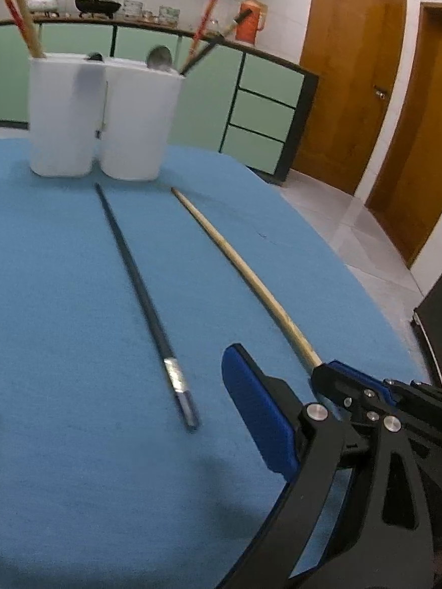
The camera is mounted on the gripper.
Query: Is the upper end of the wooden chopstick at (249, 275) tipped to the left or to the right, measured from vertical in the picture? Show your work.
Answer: Ends: upper (173, 189); lower (315, 367)
Result: To the left.
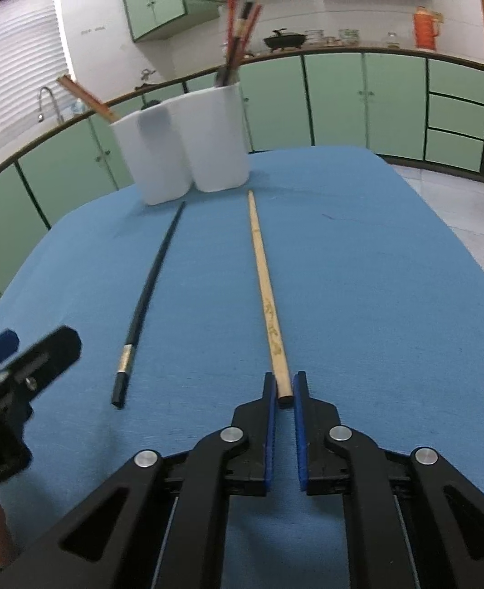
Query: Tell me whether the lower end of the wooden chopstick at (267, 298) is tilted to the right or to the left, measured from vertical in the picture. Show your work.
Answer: Ends: lower (288, 406); upper (249, 190)
Result: To the right.
